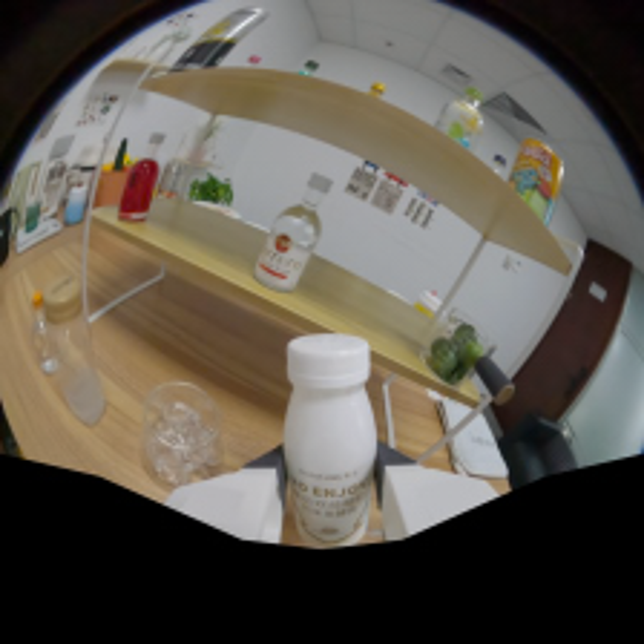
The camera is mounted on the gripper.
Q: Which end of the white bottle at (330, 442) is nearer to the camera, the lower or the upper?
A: Upper
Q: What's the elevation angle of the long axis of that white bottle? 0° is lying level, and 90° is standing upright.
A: 53 degrees
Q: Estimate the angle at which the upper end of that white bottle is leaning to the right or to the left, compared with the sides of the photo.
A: 2 degrees left
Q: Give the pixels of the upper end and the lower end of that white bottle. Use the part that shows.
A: (325, 334) and (334, 545)
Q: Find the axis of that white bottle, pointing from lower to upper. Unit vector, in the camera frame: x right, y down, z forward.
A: x=-0.04, y=-1.00, z=-0.08
